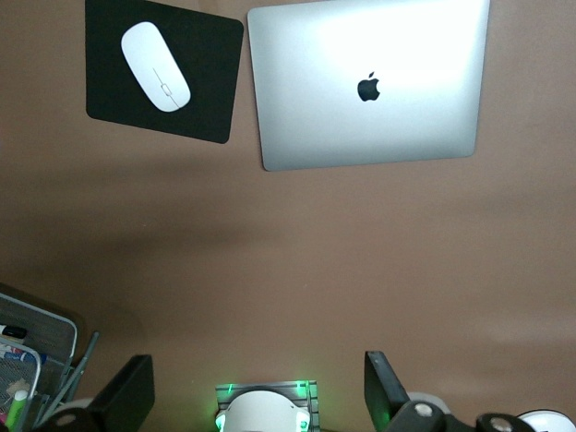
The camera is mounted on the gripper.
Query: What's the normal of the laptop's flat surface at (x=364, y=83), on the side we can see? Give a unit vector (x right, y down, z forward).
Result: [-0.01, 0.34, -0.94]
